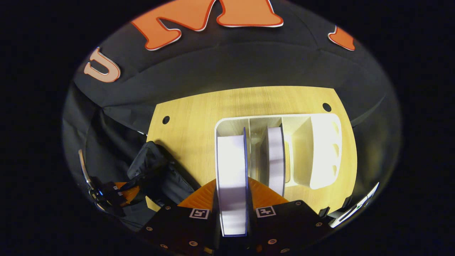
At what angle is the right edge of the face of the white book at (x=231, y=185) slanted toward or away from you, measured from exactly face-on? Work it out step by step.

Normal (right, down, forward): (-0.08, -0.37, -0.93)
Result: 2° toward me

